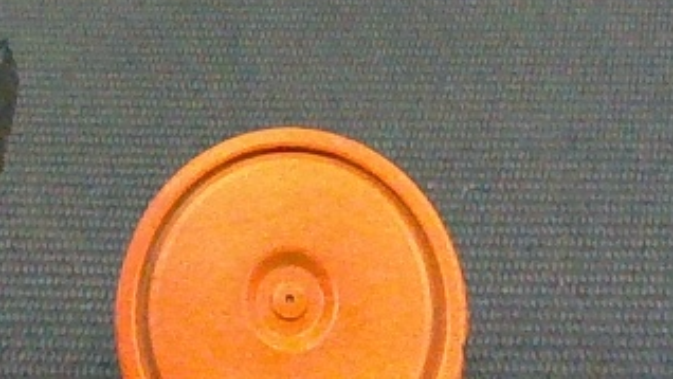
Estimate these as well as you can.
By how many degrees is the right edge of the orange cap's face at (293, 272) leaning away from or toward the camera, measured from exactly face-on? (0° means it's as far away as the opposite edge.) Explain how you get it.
Normal (right, down, forward): (0.06, -0.27, -0.96)
Result: away by 1 deg

